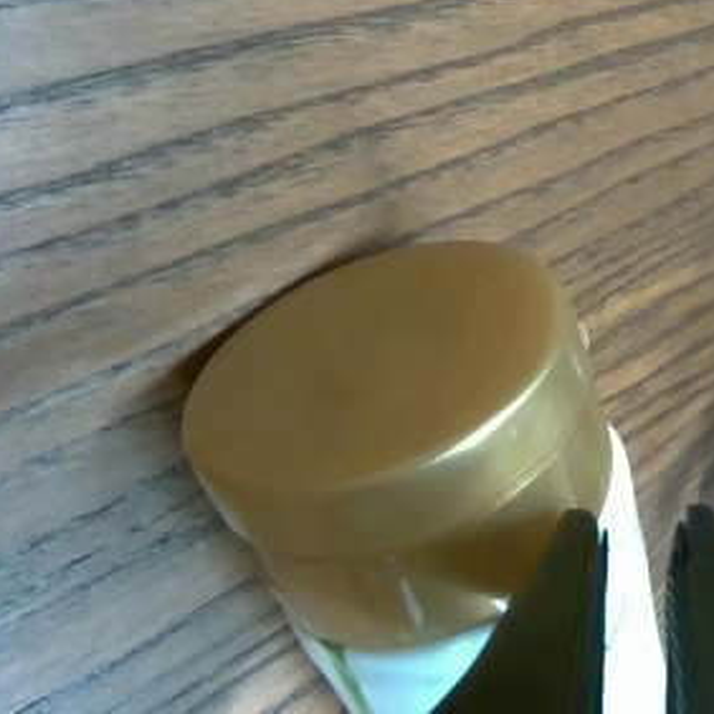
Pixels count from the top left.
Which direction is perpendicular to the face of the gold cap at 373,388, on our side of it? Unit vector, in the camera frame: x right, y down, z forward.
x=-0.33, y=-0.71, z=-0.62
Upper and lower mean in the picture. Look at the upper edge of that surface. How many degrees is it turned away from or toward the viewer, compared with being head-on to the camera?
Away from the viewer by 46 degrees
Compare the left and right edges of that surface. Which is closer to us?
The right edge
